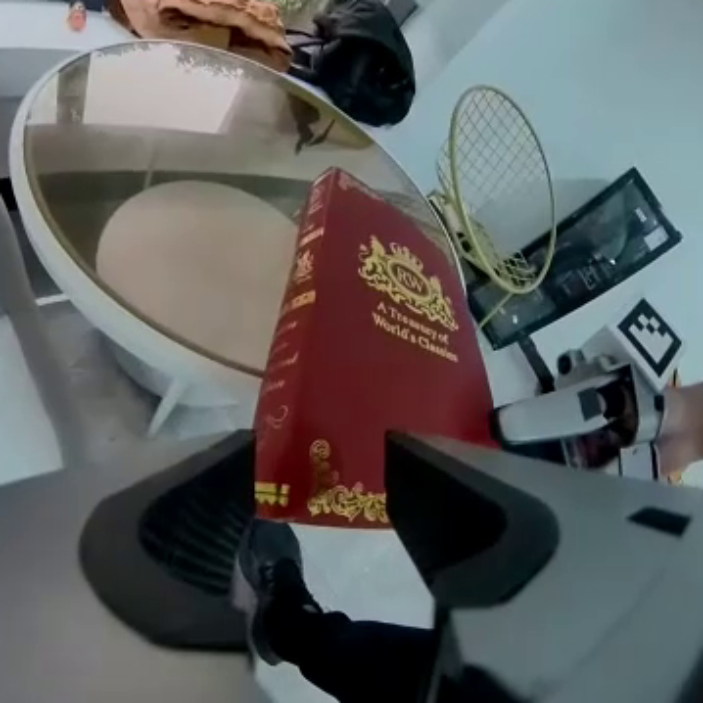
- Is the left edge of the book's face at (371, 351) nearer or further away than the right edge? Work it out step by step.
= Normal (right, down, forward): x=0.60, y=-0.36, z=-0.72
Result: Nearer
